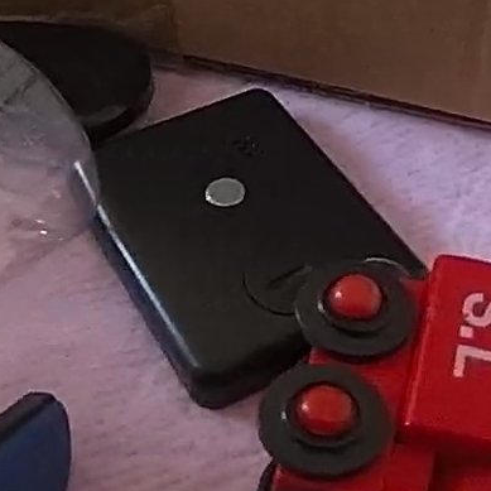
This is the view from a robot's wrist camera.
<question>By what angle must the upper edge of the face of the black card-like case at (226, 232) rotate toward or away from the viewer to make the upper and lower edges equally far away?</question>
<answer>Turn it toward the viewer by 42 deg.</answer>
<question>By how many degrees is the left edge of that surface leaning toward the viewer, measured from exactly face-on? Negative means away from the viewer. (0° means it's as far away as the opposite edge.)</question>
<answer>-2</answer>
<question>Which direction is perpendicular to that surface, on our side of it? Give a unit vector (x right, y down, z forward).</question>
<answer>[-0.01, -0.65, -0.76]</answer>
